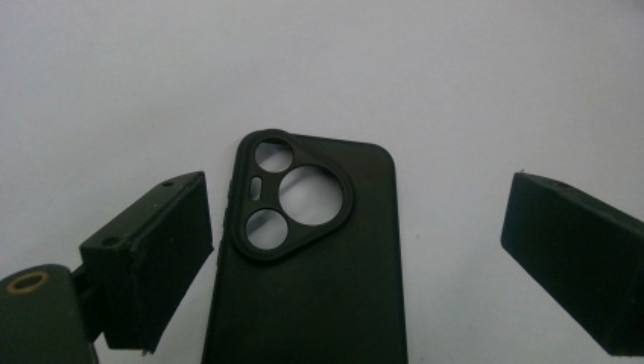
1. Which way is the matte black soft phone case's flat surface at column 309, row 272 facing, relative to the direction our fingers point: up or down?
Up
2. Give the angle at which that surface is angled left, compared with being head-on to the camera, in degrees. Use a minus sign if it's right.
-7
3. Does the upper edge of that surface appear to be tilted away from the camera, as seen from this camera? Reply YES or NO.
YES
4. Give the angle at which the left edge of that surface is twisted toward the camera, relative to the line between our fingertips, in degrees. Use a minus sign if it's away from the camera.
9
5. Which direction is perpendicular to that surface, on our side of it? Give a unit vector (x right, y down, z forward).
(0.16, -0.40, -0.90)
